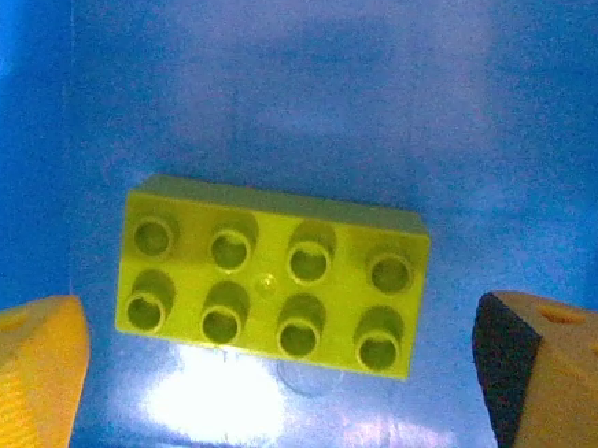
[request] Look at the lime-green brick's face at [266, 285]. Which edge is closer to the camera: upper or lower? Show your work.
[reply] Normal (right, down, forward): [-0.06, 0.23, -0.97]
Result: The upper edge.
